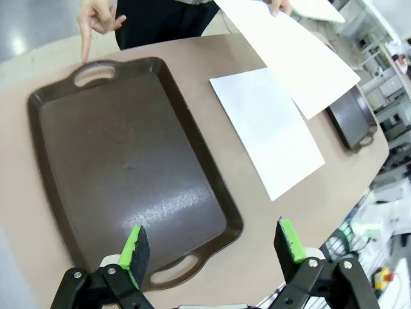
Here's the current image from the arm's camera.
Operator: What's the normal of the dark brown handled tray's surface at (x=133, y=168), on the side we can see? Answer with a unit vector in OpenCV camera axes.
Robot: [0.36, -0.32, -0.88]
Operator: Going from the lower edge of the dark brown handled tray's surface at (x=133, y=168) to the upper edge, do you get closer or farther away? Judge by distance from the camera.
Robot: farther away
